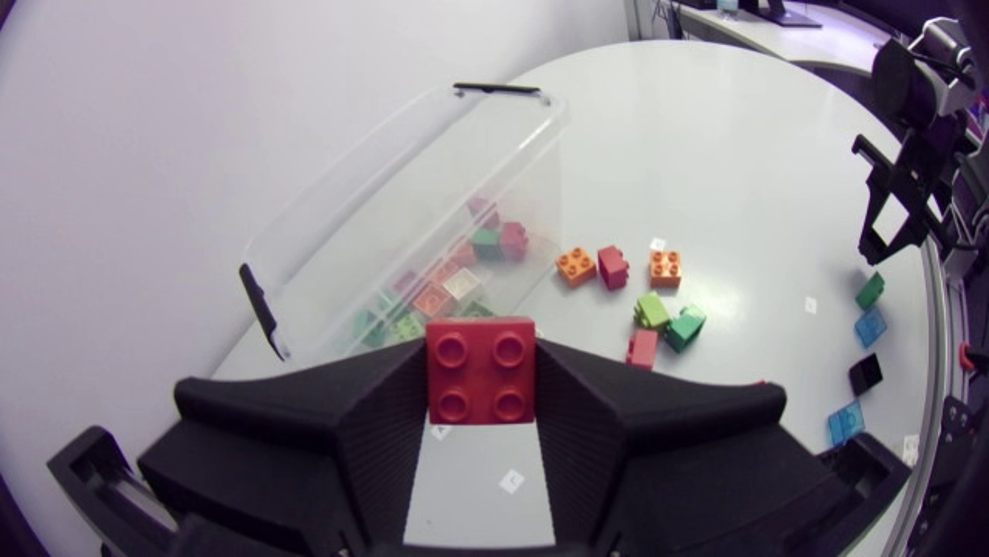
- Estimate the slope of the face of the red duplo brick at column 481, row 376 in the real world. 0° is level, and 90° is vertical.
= 38°.
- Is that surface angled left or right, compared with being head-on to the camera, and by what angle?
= 0°.
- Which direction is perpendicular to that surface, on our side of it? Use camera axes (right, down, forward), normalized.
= [0.03, -0.05, -1.00]
